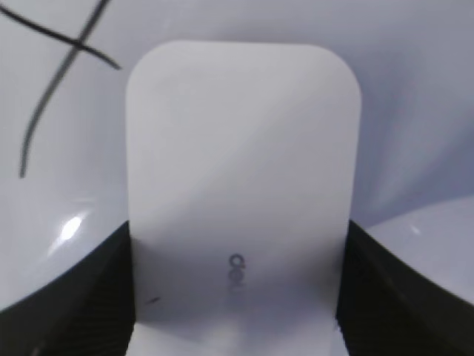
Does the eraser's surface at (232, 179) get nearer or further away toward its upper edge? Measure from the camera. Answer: Nearer.
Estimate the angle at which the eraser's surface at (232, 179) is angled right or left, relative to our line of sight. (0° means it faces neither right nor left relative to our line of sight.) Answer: 0 deg.
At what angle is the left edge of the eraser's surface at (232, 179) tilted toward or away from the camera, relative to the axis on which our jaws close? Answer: Away from the camera by 1 deg.
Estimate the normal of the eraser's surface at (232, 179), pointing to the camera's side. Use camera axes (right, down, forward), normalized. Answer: x=0.01, y=0.23, z=-0.97
